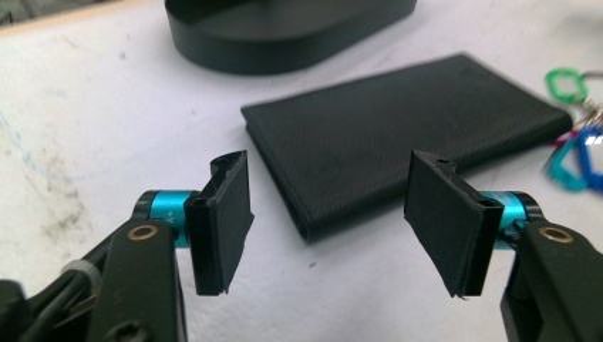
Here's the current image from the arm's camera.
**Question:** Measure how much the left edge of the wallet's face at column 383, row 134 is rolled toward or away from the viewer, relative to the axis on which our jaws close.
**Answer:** Toward by 2°

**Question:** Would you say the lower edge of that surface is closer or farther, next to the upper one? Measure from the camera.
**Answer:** Closer

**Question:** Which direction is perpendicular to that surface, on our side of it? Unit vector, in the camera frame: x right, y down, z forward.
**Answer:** [0.03, -0.65, -0.76]

